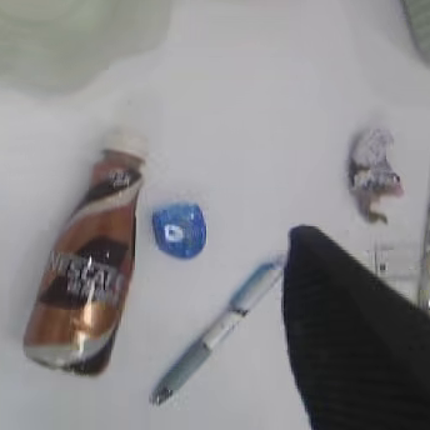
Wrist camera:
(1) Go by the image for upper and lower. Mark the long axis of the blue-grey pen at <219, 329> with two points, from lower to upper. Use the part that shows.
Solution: <153, 405> and <282, 257>
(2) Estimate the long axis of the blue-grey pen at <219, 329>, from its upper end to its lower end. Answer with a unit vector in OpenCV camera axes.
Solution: [-0.67, 0.70, -0.24]
